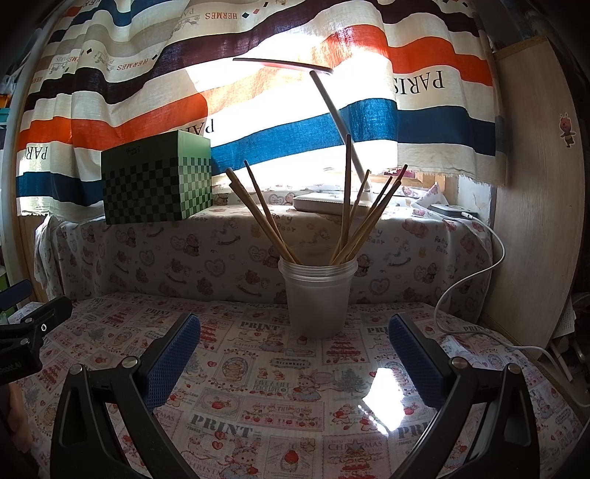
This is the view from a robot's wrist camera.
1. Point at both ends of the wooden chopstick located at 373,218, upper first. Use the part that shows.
409,166 and 334,268
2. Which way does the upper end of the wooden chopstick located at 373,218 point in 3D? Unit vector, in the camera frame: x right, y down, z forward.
x=0.54, y=-0.79, z=-0.29
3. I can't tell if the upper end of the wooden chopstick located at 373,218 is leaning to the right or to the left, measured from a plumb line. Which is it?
right
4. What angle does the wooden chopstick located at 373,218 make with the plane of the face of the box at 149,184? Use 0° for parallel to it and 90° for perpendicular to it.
1 degree
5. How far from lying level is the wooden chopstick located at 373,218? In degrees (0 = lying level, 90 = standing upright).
57 degrees
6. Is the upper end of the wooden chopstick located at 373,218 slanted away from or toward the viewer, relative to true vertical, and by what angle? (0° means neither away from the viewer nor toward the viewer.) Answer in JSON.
{"direction": "away", "degrees": 6}
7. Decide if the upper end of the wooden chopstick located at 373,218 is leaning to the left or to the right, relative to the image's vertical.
right
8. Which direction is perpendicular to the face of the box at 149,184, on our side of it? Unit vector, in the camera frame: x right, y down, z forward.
x=-0.01, y=0.31, z=-0.95
